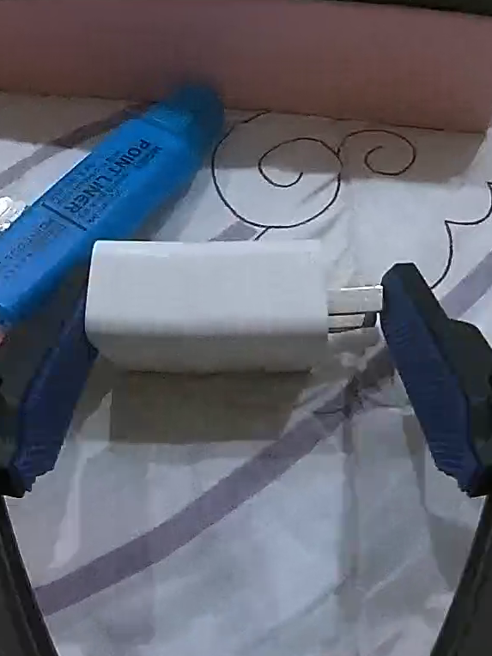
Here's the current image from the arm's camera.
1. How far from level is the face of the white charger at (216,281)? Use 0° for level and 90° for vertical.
10°
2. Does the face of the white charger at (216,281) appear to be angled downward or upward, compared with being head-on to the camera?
up
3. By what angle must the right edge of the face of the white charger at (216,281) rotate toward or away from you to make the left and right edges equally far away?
turn it 4° away from me
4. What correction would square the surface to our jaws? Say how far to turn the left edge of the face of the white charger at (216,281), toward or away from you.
turn it 2° toward me
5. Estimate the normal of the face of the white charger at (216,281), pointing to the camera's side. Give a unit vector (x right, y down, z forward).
[-0.01, -0.22, -0.97]
